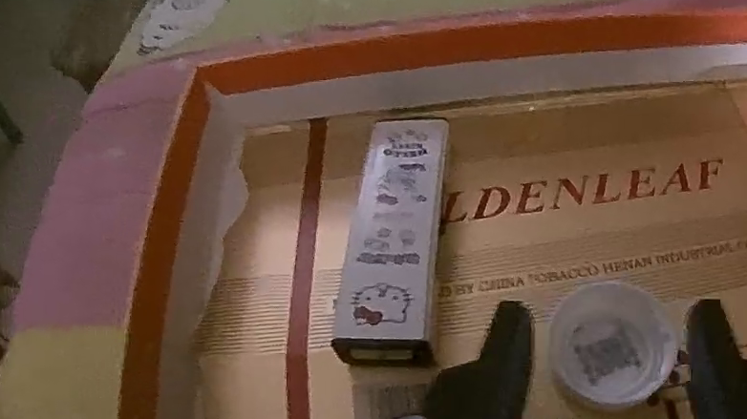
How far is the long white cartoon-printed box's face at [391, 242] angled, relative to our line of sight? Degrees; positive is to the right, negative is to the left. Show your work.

Normal (right, down, forward): [-0.18, -0.63, -0.76]
Result: -11

